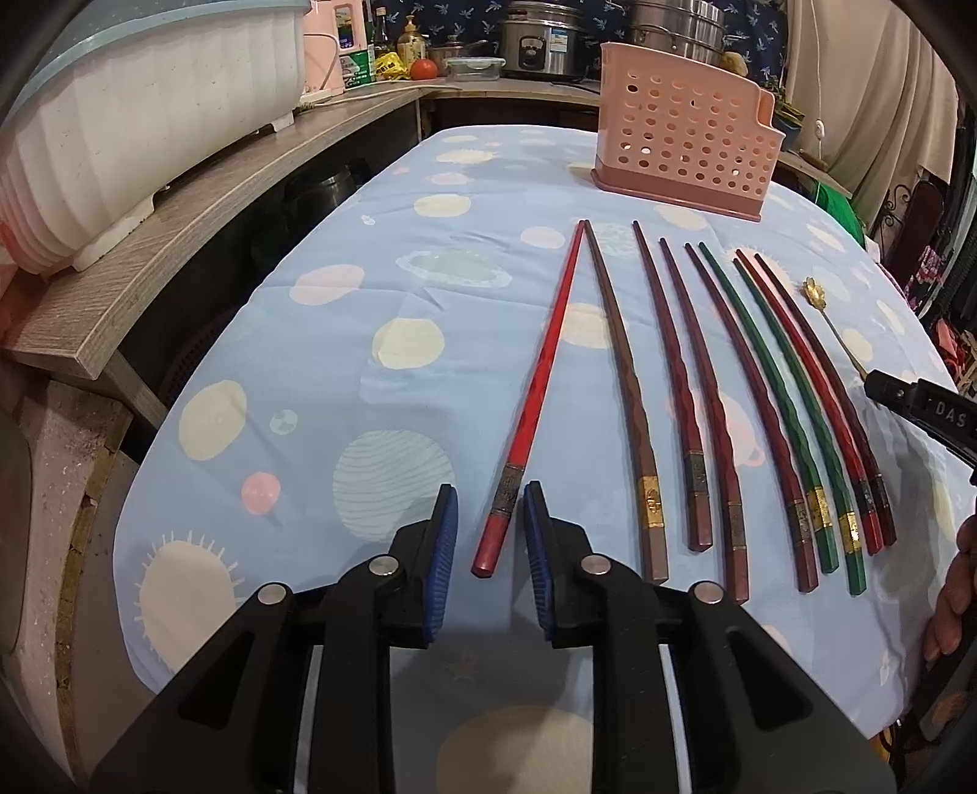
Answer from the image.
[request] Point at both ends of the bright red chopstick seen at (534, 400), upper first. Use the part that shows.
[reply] (581, 221) and (479, 578)
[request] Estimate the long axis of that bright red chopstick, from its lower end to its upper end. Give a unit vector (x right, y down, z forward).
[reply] x=0.29, y=-0.77, z=0.57
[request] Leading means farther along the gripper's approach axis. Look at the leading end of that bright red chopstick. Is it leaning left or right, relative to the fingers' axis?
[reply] right
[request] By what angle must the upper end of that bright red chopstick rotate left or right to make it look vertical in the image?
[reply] turn it 16 deg left
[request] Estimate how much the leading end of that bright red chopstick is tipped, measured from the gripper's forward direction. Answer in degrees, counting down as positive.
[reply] -38
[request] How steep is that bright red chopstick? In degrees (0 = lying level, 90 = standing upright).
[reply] 1 deg
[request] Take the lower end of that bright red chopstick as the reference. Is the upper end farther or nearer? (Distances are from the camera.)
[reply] farther
